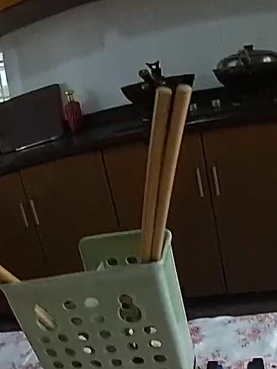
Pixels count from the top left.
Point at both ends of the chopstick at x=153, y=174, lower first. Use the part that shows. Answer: x=144, y=262 and x=165, y=86
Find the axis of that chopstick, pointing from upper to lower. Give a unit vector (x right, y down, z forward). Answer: x=-0.07, y=0.82, z=0.57
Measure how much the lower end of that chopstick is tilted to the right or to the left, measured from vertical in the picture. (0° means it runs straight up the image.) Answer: 7 degrees to the left
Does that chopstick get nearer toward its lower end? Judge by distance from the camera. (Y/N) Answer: N
